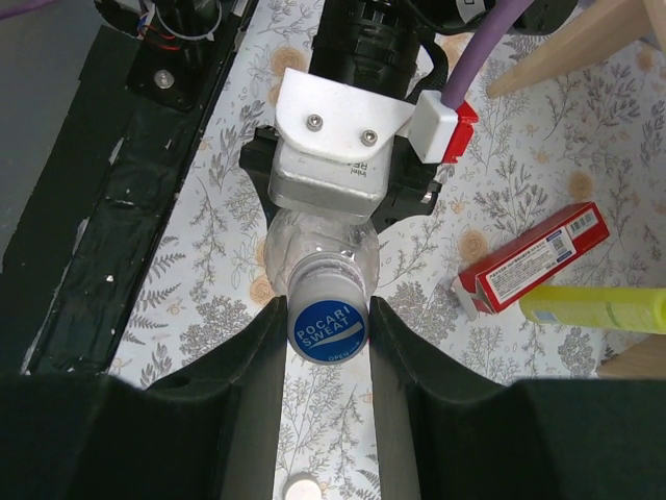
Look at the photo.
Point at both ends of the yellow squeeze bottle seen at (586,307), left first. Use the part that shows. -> (519,303) and (665,313)
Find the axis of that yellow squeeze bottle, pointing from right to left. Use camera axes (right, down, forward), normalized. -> [-0.24, 0.07, 0.97]
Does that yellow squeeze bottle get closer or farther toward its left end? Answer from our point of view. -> farther
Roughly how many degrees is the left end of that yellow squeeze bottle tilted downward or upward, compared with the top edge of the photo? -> 4° up
